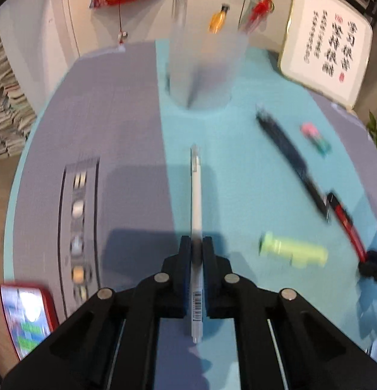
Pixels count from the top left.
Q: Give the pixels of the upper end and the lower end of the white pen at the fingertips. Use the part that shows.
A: (196, 145) and (197, 343)
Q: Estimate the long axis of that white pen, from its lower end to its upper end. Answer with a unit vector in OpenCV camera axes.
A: [0.02, -0.90, 0.43]
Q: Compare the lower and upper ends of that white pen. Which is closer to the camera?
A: lower
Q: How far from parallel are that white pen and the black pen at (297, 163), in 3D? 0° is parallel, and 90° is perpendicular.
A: 23 degrees
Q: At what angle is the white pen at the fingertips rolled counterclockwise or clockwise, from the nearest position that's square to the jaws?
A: 0 degrees
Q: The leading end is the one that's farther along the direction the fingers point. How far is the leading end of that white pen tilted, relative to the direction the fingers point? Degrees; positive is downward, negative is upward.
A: -49
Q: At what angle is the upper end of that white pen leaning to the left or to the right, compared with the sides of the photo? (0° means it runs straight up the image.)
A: 0 degrees
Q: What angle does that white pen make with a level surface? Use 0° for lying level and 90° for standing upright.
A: 2 degrees
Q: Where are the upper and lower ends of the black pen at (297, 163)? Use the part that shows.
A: (257, 110) and (329, 221)
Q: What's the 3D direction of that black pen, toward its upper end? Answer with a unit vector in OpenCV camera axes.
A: [-0.37, -0.86, 0.36]
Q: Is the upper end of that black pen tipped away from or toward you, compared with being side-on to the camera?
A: away
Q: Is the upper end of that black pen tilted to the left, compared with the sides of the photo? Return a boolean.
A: true
